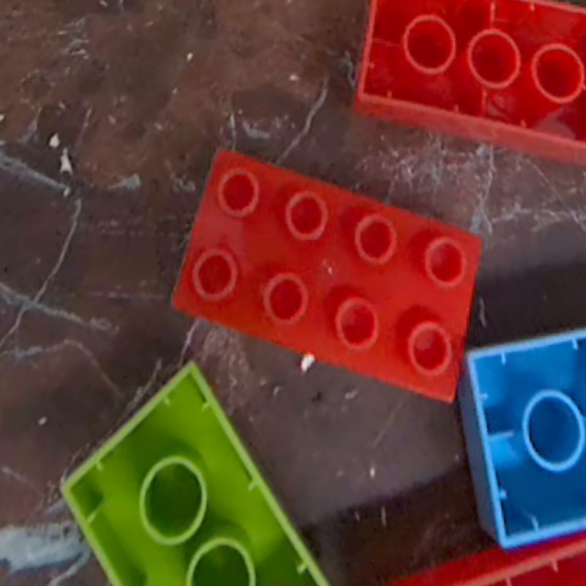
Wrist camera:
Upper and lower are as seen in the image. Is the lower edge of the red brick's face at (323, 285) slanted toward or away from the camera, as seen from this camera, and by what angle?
Toward the camera by 4°
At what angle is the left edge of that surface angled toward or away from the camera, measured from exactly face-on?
Toward the camera by 5°
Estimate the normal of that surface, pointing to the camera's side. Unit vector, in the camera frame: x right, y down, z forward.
[0.07, -0.06, -1.00]
